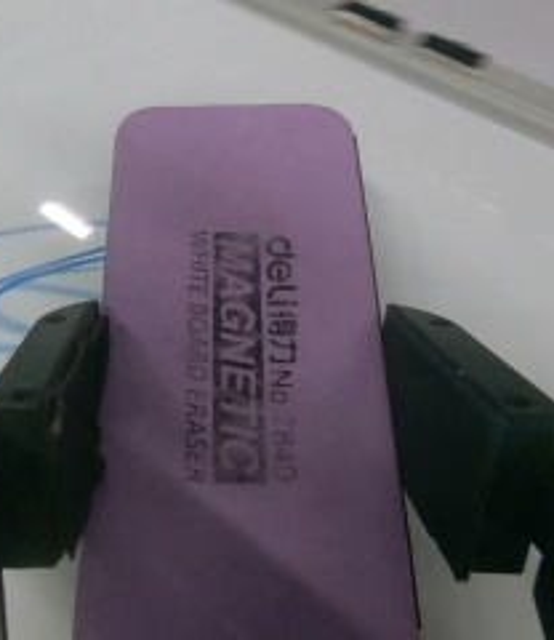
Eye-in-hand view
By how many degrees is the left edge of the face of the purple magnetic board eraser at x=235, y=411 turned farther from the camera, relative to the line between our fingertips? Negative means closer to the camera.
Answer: 3
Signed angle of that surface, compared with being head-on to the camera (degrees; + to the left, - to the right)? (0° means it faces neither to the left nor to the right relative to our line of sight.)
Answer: -2
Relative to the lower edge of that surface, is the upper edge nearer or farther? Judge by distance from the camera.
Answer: Farther
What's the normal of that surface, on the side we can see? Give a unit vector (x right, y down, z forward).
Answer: (0.10, -0.35, -0.93)
